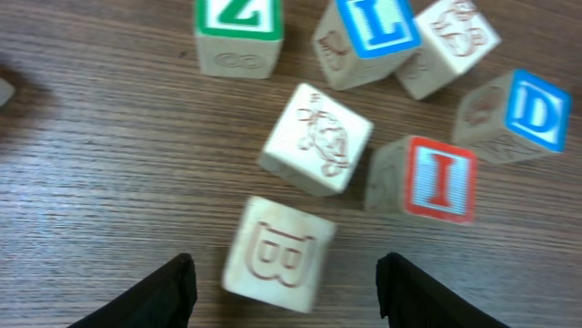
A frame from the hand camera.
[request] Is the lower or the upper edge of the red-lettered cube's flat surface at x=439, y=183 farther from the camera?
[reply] the upper edge
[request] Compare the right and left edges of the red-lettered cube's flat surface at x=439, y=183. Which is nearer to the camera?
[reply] the left edge
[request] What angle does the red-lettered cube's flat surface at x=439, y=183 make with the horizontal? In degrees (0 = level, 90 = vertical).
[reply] 1°
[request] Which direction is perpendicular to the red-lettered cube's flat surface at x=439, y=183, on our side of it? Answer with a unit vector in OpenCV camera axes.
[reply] x=0.17, y=-0.18, z=-0.97
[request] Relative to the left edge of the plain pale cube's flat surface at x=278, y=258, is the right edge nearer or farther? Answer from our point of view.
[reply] farther
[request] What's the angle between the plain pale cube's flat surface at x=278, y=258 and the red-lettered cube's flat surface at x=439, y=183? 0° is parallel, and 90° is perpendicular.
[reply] 2°
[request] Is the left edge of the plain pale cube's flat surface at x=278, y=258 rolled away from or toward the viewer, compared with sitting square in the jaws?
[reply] toward the viewer
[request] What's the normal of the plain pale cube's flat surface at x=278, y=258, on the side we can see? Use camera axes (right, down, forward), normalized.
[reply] x=0.21, y=-0.18, z=-0.96
